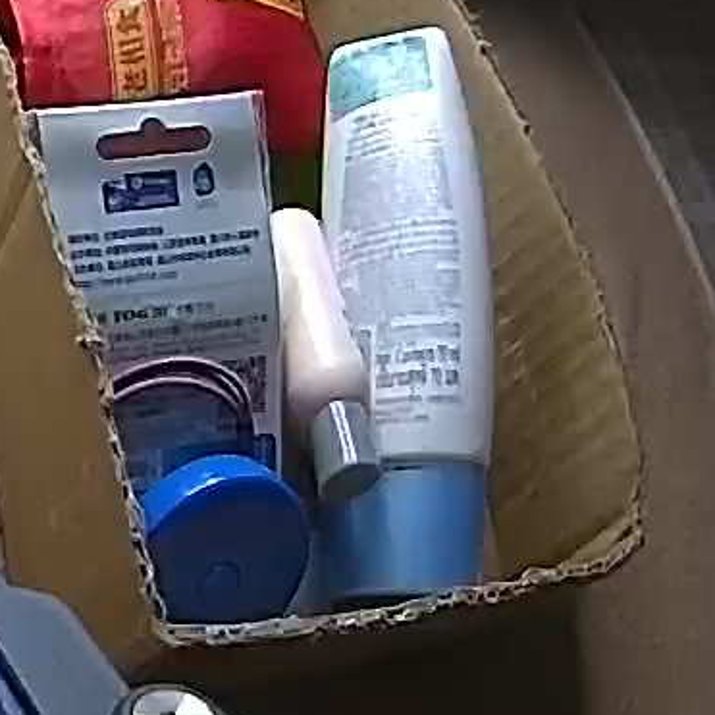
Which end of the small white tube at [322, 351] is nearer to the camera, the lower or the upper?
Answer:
The lower end
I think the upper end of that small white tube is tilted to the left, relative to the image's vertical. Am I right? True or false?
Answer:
True
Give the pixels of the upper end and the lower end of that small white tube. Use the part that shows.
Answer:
[289, 207] and [346, 497]
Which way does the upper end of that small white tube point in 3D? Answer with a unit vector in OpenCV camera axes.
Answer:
(-0.23, -0.86, 0.46)
